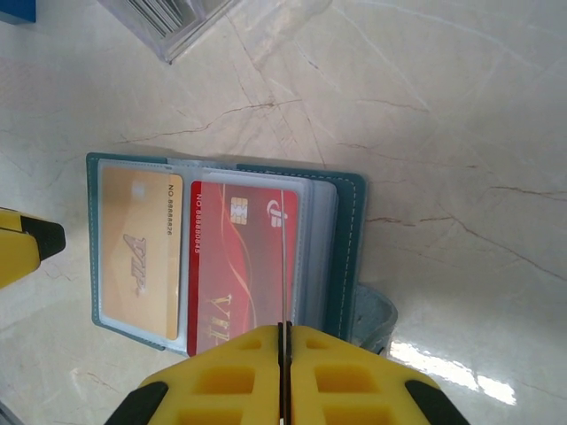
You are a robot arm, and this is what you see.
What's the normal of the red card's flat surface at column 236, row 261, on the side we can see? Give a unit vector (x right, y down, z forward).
[-0.48, 0.09, -0.87]
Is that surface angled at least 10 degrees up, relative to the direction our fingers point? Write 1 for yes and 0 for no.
1
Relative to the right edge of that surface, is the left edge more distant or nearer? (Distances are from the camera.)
more distant
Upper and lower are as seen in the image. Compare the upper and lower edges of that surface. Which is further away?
lower
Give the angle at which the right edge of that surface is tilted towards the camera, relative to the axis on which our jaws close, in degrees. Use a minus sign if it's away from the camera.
29
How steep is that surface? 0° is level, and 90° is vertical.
1 degree
